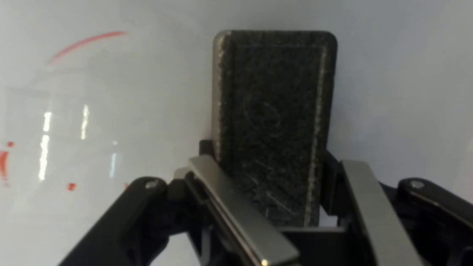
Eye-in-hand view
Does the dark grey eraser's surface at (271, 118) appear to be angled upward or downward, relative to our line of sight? Down
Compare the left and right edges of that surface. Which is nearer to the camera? Left
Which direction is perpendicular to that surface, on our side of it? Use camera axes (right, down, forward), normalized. [0.15, 0.25, -0.96]
